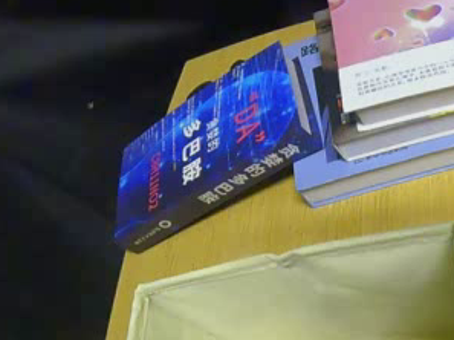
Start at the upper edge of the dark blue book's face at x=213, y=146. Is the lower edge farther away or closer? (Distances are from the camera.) Closer
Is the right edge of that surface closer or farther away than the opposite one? Closer
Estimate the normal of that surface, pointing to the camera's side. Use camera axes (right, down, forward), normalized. x=-0.66, y=-0.46, z=-0.59
